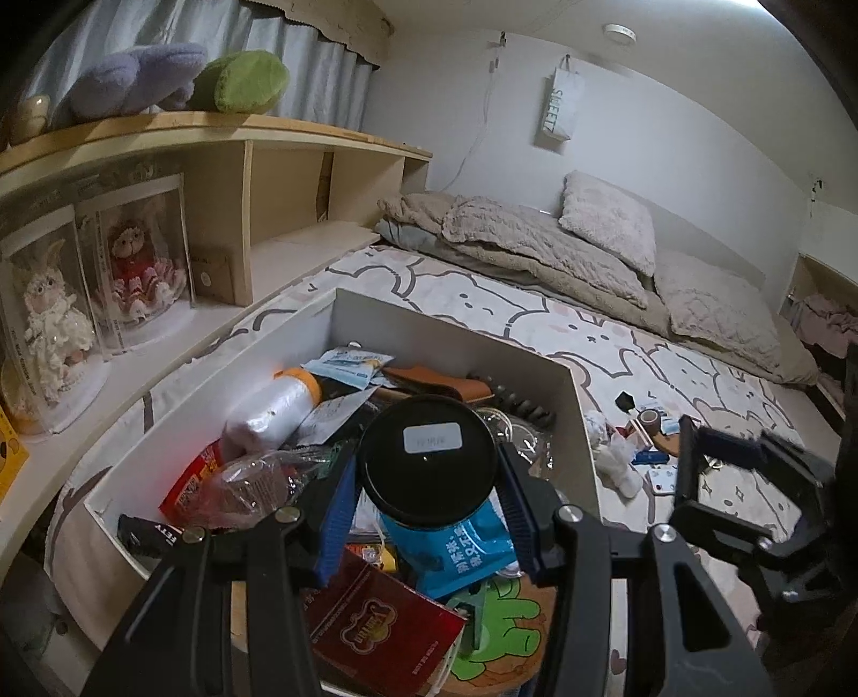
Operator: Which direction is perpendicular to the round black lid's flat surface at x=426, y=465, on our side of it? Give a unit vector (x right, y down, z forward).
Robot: [0.00, -0.57, -0.82]
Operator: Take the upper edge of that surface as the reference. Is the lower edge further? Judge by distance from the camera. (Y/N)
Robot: N
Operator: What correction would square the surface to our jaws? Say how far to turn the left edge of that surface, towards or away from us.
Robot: turn it 1 degree towards us
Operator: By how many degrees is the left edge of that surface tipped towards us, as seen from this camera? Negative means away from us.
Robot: 0
